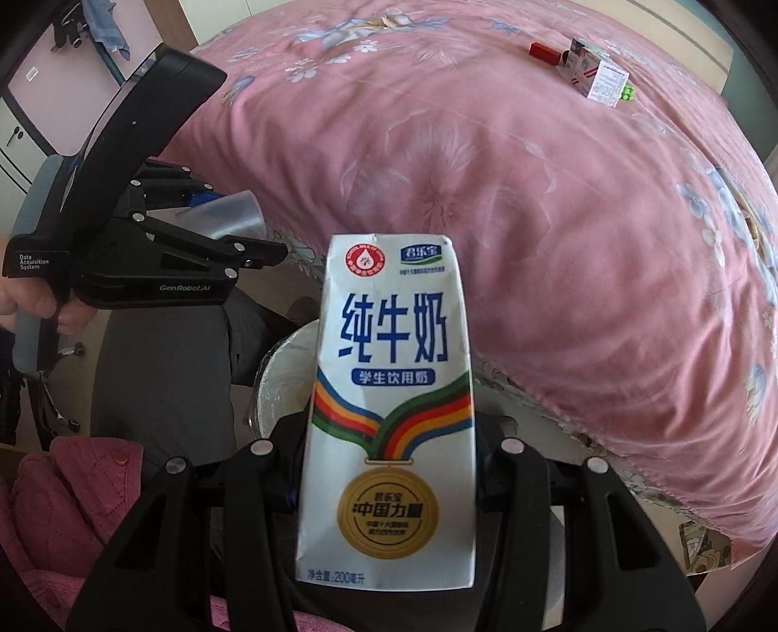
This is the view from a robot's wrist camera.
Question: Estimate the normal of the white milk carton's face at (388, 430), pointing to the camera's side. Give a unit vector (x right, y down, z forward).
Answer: [-0.03, -0.47, -0.88]

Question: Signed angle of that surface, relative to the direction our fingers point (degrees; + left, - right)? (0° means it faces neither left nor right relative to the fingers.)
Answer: 4

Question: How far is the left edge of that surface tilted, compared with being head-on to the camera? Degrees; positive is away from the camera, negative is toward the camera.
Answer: 2

